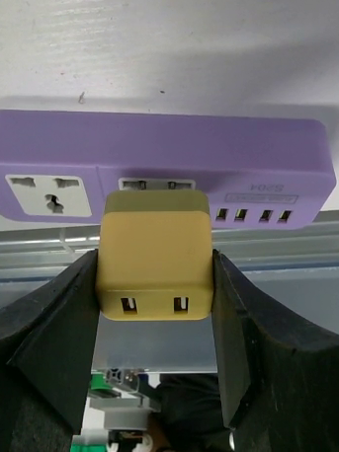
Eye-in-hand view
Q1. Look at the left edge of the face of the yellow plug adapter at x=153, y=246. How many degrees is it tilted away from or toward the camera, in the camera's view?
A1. 3 degrees away

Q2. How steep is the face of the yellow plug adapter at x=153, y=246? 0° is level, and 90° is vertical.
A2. 89 degrees

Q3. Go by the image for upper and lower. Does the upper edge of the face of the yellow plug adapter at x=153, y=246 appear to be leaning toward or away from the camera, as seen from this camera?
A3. away

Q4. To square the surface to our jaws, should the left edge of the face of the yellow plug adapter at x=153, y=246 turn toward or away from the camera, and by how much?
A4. 0 degrees

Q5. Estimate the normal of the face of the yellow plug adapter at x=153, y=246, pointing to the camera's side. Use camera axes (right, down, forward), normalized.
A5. (-0.01, -0.49, -0.87)

